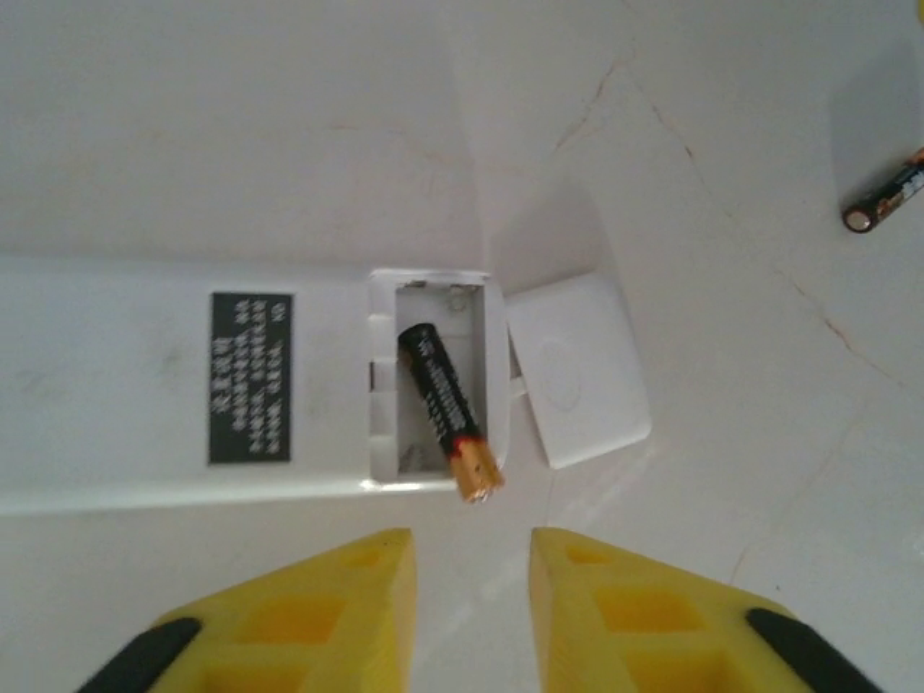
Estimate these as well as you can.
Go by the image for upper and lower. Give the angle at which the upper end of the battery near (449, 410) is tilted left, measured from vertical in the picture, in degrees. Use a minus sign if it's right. 24
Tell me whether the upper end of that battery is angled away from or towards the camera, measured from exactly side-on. Away
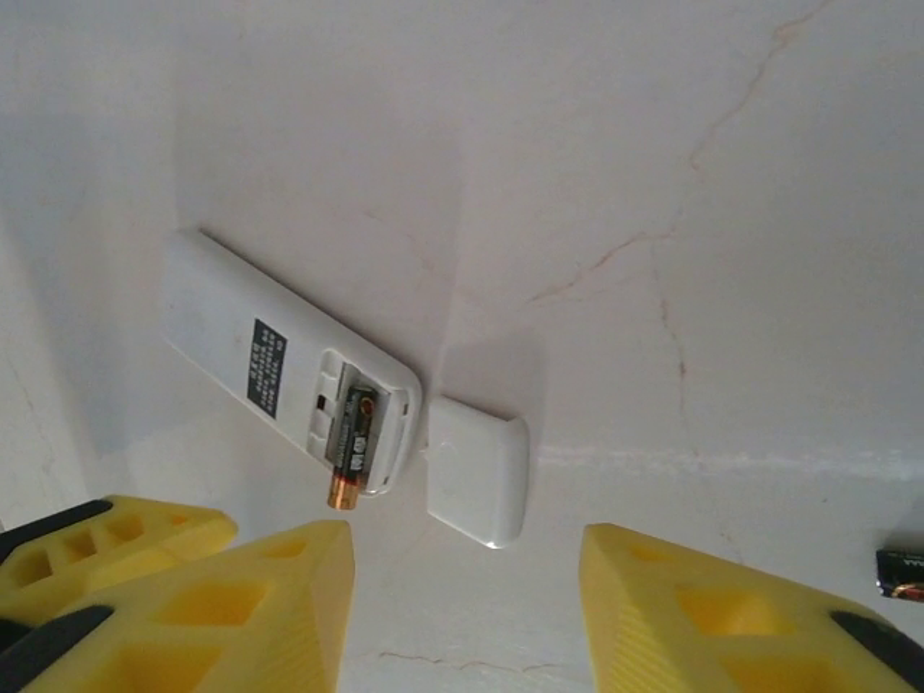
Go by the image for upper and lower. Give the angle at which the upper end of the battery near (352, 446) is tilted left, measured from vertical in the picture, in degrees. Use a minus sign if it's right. -11
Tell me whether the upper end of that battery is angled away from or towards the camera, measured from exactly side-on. Towards
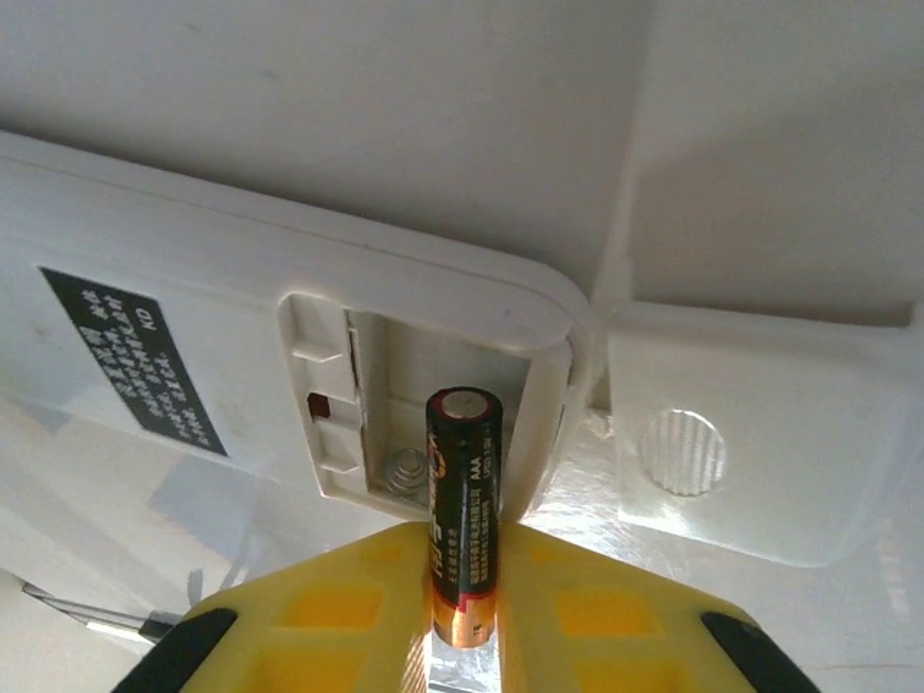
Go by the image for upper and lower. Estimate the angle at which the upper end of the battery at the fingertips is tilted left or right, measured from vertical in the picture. Left by 1°
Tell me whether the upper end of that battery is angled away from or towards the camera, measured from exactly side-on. Towards
